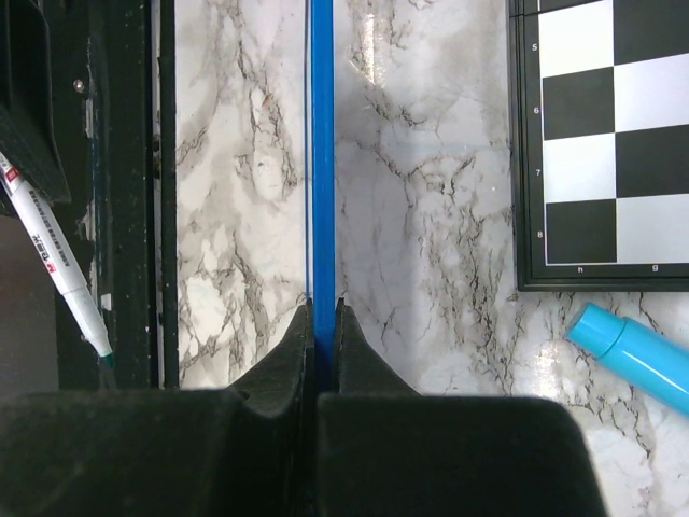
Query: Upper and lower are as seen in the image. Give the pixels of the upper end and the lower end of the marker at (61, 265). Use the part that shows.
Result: (1, 152) and (113, 365)
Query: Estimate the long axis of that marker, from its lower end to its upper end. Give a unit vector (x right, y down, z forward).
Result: (-0.32, -0.92, -0.23)
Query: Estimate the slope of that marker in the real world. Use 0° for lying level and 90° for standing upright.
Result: 16 degrees
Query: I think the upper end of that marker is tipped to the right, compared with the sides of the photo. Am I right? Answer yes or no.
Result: No
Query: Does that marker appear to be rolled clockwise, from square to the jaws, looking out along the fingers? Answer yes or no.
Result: No
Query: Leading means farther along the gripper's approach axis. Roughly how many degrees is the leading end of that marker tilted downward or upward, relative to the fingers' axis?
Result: 54 degrees upward
